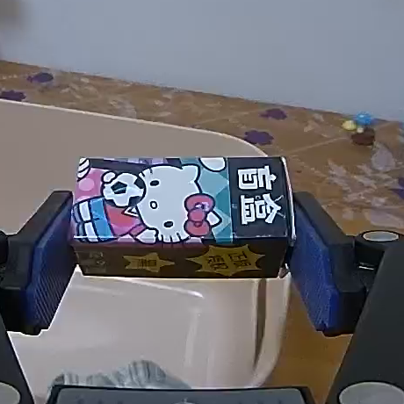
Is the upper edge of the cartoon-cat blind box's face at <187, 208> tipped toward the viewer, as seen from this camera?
No
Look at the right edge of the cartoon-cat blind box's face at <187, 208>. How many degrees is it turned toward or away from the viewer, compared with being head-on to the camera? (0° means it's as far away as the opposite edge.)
2° away from the viewer
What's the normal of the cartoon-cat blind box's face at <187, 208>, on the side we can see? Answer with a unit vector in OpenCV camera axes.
[0.05, -0.55, -0.83]
